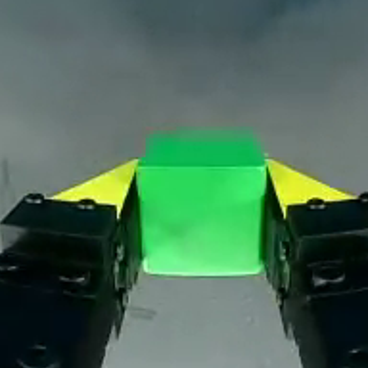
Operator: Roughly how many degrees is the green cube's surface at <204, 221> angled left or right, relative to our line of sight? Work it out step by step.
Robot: Normal (right, down, forward): (-0.05, 0.43, -0.90)
Result: 0 degrees
